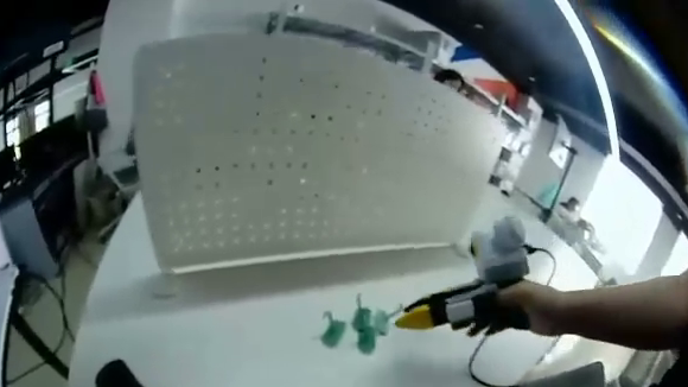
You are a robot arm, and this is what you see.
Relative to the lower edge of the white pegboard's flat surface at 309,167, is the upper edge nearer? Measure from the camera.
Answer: Yes.
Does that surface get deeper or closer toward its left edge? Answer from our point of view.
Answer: Closer.
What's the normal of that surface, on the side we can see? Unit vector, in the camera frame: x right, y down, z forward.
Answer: x=0.41, y=0.42, z=-0.81
